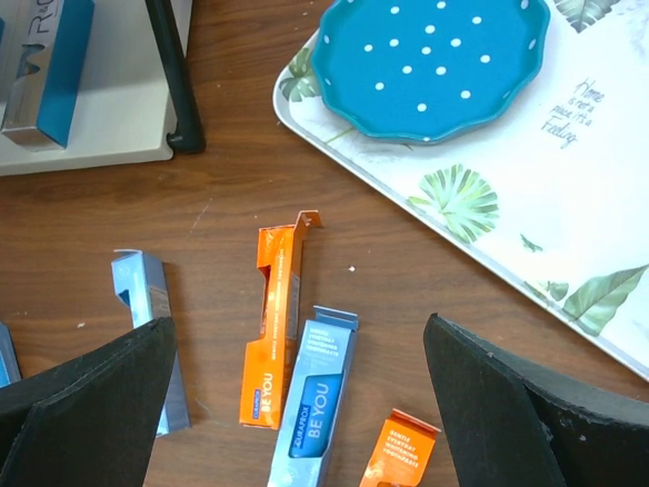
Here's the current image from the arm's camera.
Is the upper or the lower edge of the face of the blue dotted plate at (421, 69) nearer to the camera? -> lower
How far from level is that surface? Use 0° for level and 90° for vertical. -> 2°
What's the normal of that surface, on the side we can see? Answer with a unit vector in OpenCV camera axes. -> (-0.22, -0.30, -0.93)
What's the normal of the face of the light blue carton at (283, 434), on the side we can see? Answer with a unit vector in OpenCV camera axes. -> (-0.20, -0.28, -0.94)
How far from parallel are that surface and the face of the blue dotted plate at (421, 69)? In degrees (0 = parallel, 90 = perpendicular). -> 2°
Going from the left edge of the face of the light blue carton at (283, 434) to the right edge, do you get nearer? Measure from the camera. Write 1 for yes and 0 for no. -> 1
